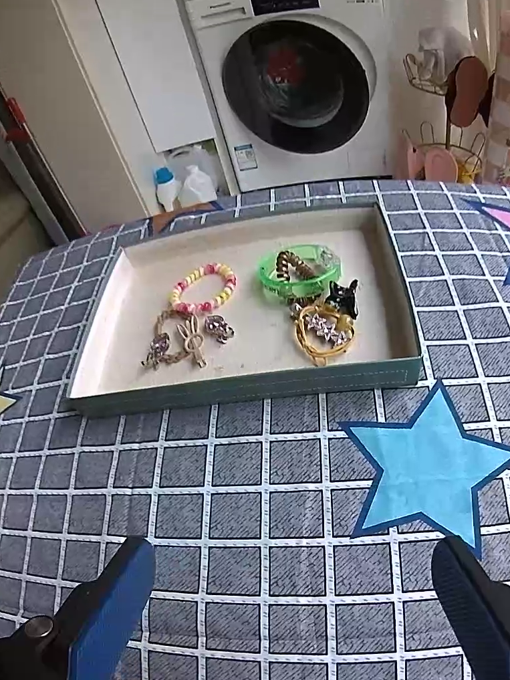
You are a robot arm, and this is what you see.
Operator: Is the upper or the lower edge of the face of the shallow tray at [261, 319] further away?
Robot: the upper edge
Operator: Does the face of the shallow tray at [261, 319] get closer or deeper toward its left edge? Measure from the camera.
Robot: deeper
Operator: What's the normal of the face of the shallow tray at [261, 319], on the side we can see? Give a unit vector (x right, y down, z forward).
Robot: x=-0.23, y=-0.63, z=-0.74
